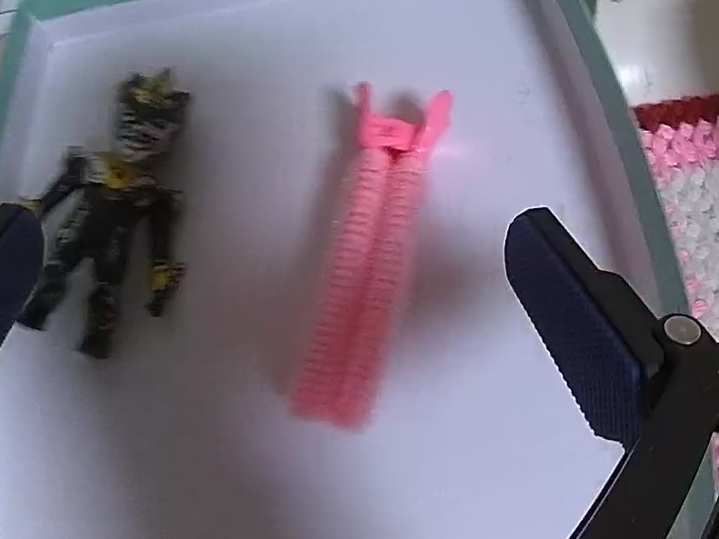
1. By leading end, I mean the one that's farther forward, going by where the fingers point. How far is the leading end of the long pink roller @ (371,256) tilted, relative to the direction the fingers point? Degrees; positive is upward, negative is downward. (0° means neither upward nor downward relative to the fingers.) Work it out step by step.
Ends: upper (402,84); lower (330,424)
Axis, lower to upper (right, down, forward): [0.20, -0.96, 0.21]
Fingers: [-0.15, -0.61, 0.78]
Result: 42
